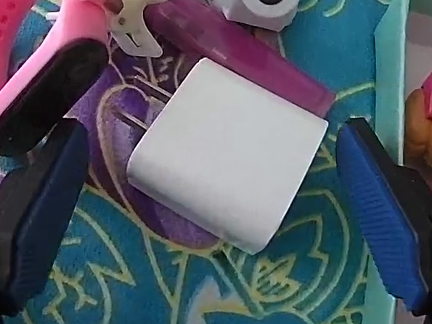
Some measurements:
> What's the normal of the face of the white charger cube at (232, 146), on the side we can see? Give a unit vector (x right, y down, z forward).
(0.11, -0.30, -0.95)
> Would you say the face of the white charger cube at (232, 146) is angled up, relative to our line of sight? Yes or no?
Yes.
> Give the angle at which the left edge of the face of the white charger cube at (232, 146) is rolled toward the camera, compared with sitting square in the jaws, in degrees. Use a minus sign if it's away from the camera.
6
